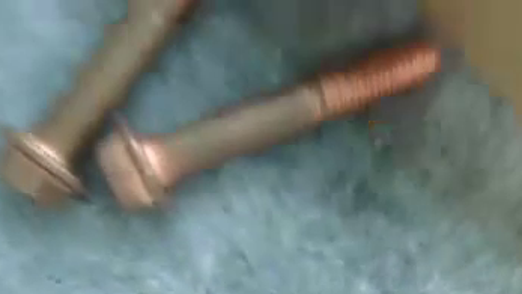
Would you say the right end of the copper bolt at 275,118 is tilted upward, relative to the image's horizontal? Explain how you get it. Ends: right 440,55; left 108,182
Result: Yes
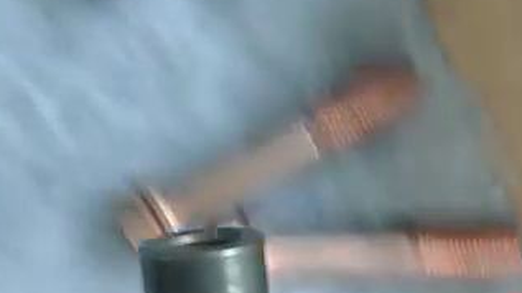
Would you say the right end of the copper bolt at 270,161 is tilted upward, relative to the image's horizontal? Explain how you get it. Ends: right 417,79; left 128,240
Result: Yes
